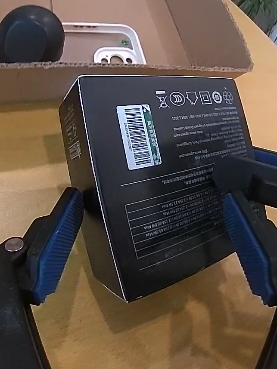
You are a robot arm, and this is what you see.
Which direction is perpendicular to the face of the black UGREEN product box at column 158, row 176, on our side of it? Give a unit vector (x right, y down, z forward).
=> [0.43, -0.05, -0.90]
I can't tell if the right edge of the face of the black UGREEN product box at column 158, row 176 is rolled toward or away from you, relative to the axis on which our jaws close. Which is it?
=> away
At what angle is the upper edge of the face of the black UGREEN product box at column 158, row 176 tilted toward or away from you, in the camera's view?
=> 5° away
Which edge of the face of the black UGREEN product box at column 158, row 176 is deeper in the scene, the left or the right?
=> right
